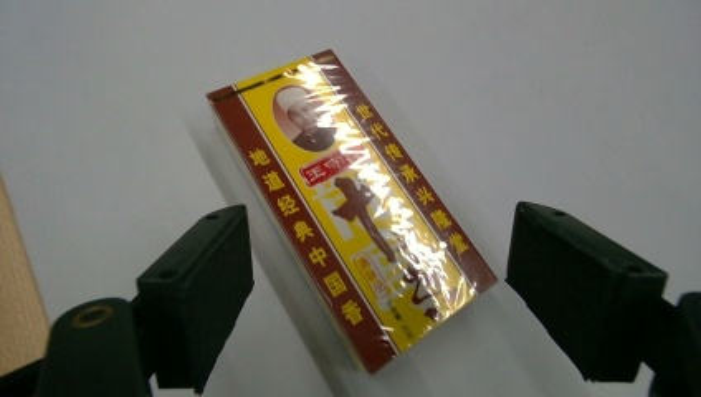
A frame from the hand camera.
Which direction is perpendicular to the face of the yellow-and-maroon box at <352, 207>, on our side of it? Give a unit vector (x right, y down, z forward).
x=0.16, y=-0.37, z=-0.91
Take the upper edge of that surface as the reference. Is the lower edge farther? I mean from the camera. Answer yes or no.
no
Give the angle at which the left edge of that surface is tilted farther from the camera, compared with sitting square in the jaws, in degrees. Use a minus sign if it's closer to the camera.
-9
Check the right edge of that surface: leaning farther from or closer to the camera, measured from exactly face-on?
farther from the camera
